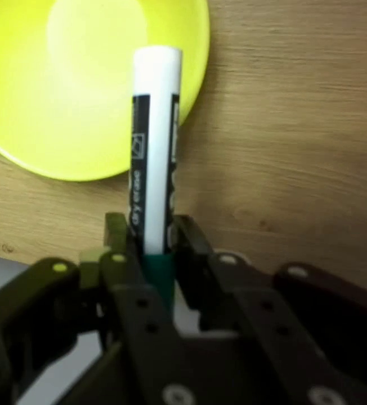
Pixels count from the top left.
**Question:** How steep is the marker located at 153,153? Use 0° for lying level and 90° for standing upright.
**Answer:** 18 degrees.

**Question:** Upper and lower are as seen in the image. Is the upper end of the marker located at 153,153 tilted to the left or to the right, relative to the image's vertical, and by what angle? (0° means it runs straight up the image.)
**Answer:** 3 degrees right.

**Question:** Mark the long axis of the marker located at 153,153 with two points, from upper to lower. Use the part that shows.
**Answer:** 159,46 and 148,255

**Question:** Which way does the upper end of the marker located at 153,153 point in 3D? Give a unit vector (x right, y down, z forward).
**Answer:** (0.06, -0.99, -0.13)

